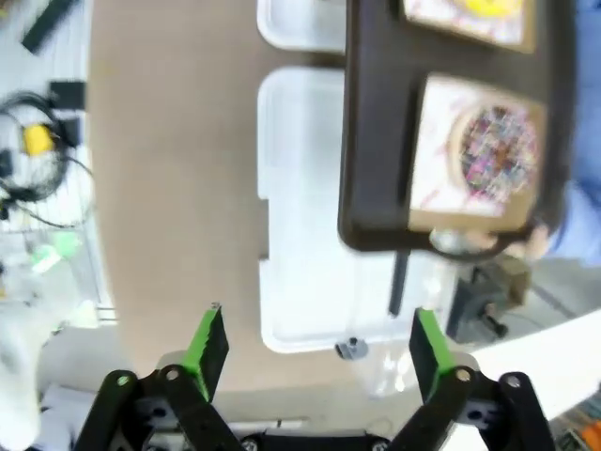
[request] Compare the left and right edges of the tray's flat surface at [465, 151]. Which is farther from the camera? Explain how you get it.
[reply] Normal (right, down, forward): x=0.08, y=0.30, z=-0.95
Result: right
